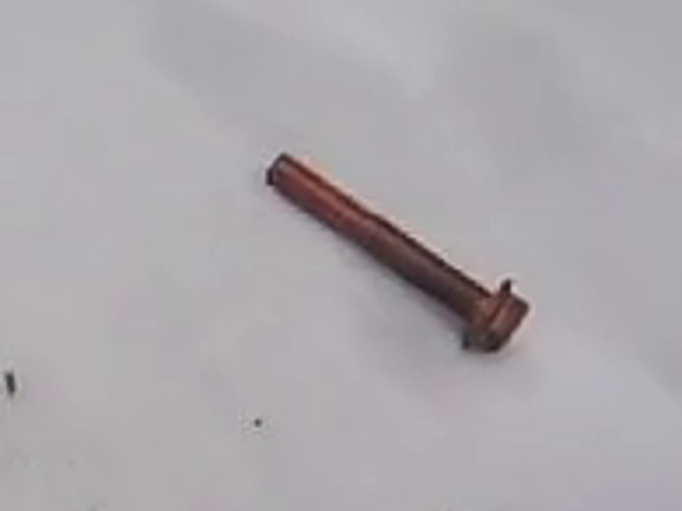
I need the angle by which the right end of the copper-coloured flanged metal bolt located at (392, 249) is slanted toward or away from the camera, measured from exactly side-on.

5 degrees away

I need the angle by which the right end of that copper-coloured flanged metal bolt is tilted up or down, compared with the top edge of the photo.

35 degrees down

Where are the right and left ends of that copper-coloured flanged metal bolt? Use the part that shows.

(514, 333) and (271, 164)

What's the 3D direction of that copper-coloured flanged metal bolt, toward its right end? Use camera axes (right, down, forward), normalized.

(0.82, 0.57, 0.07)

